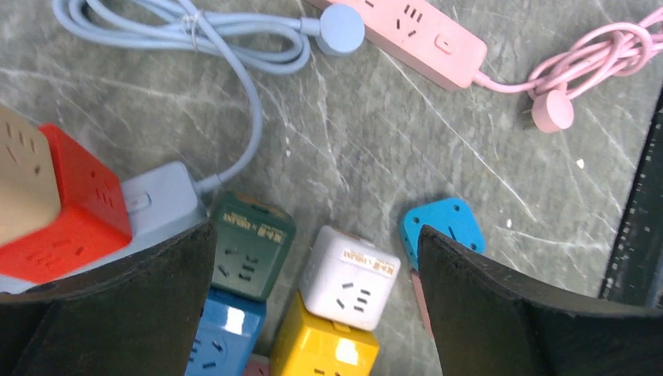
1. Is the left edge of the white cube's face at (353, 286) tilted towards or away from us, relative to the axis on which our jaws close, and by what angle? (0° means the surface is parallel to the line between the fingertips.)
12° towards us
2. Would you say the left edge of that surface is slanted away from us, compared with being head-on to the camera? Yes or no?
no
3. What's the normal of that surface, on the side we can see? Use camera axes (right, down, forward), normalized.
[0.20, 0.06, -0.98]
